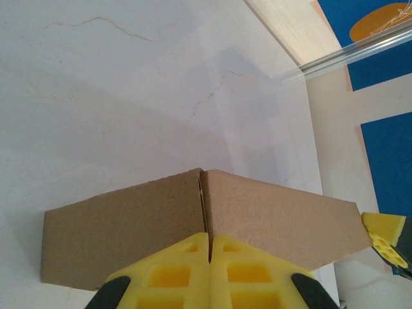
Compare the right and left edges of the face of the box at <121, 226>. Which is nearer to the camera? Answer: right
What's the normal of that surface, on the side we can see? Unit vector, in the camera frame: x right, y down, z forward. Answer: x=-0.60, y=-0.16, z=-0.78
